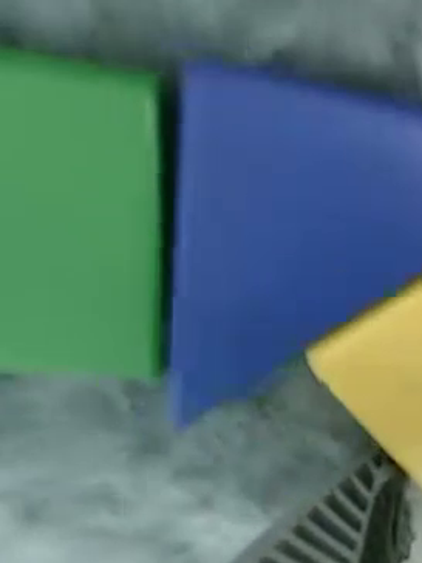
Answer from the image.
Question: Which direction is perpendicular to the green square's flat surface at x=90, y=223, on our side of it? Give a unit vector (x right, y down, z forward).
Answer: [-0.09, 0.40, -0.91]

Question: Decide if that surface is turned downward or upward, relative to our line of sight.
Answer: Downward.

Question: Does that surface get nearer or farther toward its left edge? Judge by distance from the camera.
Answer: Farther.

